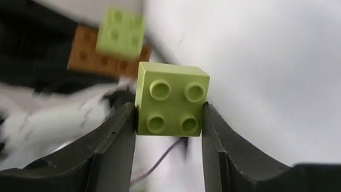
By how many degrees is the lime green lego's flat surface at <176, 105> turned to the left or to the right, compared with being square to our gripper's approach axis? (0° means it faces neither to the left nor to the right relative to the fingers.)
10° to the right
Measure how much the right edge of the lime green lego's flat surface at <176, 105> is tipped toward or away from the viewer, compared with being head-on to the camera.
7° away from the viewer
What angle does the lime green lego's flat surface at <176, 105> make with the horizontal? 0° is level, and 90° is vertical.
74°
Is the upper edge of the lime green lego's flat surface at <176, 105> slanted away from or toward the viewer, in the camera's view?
toward the viewer
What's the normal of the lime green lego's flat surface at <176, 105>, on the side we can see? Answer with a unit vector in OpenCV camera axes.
[0.10, 0.30, -0.95]
